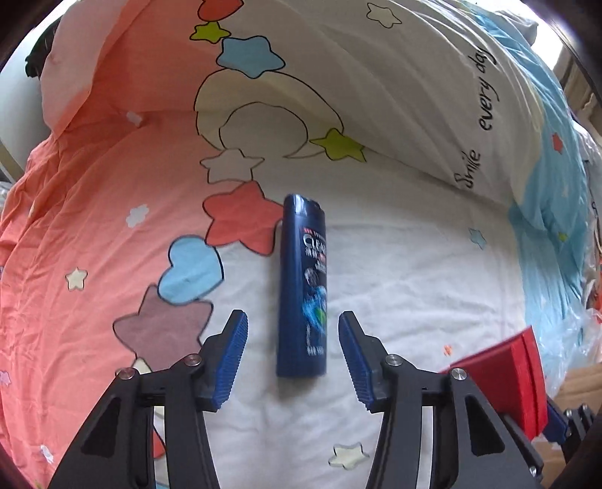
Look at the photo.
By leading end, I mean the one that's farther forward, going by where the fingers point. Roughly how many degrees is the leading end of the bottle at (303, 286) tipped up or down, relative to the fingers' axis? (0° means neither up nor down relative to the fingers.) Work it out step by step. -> Ends: upper (305, 194); lower (300, 377)
Axis, lower to upper (right, down, forward): [0.02, -0.90, 0.43]
Fingers: [-0.05, -0.21, 0.98]
Result: up by 53°
